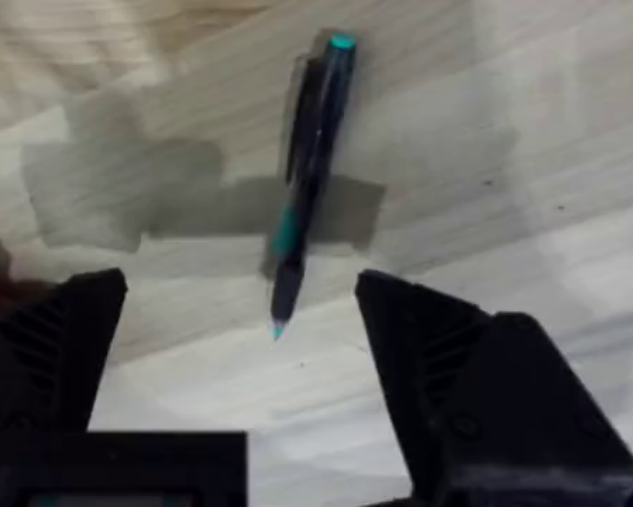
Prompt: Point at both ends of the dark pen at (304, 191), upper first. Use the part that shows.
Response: (336, 33) and (274, 338)

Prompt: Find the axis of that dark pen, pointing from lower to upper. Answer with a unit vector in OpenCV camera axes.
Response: x=0.18, y=-0.74, z=-0.65

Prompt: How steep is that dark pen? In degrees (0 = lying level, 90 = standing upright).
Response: 0 degrees

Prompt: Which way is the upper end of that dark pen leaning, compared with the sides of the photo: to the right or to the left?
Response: right

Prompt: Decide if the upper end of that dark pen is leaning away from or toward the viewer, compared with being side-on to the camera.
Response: toward

